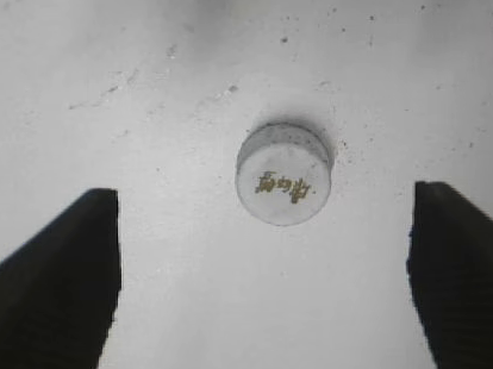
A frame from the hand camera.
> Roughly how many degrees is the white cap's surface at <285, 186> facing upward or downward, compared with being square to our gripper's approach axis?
downward by 1 degree
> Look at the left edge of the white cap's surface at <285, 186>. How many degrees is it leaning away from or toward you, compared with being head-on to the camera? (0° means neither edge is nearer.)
away from me by 5 degrees
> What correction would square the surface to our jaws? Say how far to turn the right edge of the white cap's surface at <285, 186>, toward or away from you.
turn it away from me by 7 degrees
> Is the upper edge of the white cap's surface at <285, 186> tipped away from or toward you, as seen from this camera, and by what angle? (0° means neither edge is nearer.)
toward me by 33 degrees
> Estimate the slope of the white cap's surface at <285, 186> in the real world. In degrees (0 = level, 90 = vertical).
3 degrees
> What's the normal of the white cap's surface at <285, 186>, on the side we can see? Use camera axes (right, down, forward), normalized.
[-0.14, 0.54, -0.83]
